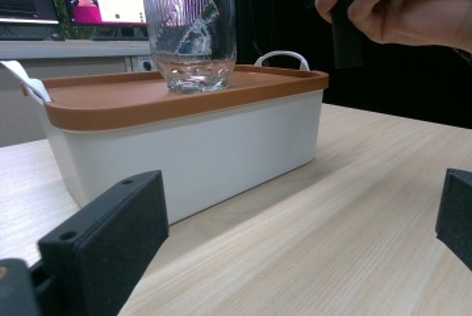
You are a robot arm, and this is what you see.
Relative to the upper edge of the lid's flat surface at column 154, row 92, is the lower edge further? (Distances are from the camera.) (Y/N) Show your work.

Normal (right, down, forward): [-0.07, -0.93, -0.37]
Result: N

